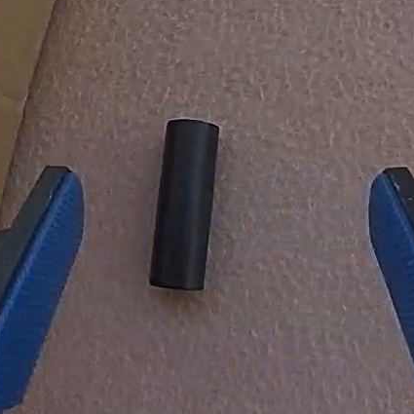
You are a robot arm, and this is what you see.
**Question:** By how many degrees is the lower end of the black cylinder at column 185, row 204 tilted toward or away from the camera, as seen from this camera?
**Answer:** 4° toward the camera.

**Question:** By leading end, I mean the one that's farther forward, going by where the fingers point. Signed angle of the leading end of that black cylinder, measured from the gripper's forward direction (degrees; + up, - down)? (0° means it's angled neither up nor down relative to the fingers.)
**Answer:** 53

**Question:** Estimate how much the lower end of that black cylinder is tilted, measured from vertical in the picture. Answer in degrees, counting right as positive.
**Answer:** -7

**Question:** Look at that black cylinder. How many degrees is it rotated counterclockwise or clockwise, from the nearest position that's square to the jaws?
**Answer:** 7° clockwise.

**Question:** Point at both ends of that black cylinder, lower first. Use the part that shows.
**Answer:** column 175, row 289 and column 195, row 119

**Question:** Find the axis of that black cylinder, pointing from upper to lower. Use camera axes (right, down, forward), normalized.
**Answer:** [-0.11, 0.99, -0.08]

